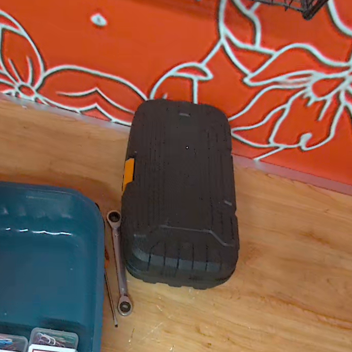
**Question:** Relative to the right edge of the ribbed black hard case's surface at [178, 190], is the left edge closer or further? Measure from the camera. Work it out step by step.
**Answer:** Normal (right, down, forward): x=0.20, y=-0.62, z=-0.76
Result: Closer

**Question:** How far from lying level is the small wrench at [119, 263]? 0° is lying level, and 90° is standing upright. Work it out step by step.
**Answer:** Ends: upper [112, 210]; lower [126, 316]
Axis, lower to upper (right, down, forward): x=-0.20, y=-0.80, z=0.57
Up: x=0.20, y=-0.62, z=-0.76
Result: 1°

